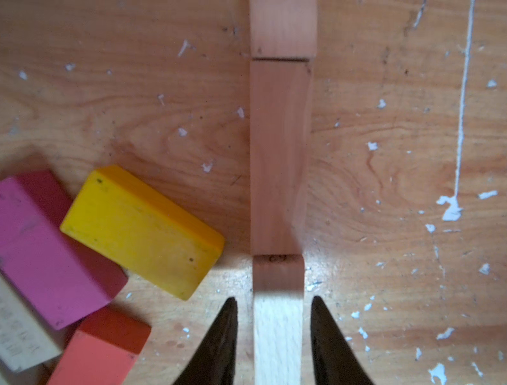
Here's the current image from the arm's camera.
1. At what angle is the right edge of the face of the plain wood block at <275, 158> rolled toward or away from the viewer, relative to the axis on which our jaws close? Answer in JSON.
{"direction": "away", "degrees": 3}
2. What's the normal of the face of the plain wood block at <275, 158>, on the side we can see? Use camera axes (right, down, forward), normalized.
[-0.04, 0.25, -0.97]
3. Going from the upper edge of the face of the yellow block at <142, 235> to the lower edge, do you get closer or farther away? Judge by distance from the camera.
farther away
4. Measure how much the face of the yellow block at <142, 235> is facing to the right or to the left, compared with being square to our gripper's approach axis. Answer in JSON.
{"direction": "right", "degrees": 4}
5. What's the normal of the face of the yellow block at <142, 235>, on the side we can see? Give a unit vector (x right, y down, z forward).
[-0.02, 0.25, -0.97]
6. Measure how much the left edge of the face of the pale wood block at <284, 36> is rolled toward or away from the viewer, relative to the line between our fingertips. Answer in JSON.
{"direction": "toward", "degrees": 3}
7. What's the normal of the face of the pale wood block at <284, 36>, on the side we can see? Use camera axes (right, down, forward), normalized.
[-0.03, 0.21, -0.98]
